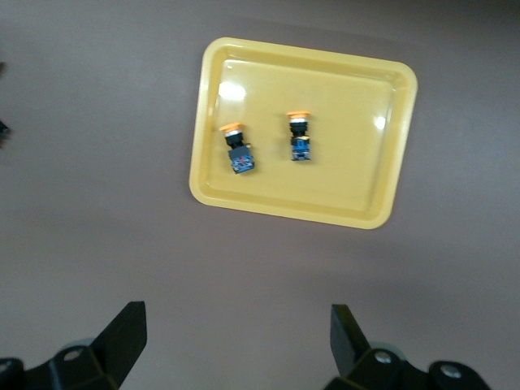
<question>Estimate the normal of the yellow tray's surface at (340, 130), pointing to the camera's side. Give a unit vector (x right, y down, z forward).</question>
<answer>(-0.05, 0.16, -0.99)</answer>
